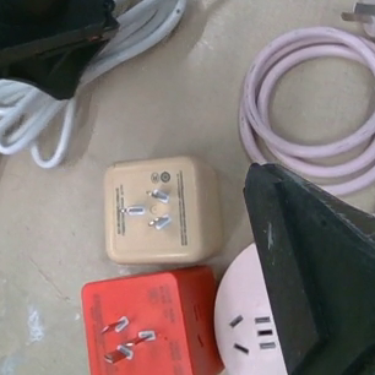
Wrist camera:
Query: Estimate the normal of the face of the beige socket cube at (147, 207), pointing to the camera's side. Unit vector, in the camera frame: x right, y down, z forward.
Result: (-0.22, -0.07, -0.97)
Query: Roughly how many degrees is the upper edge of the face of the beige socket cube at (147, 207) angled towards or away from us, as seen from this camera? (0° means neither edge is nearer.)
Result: away by 2°
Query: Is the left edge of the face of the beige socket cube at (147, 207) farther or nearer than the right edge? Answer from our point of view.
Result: farther
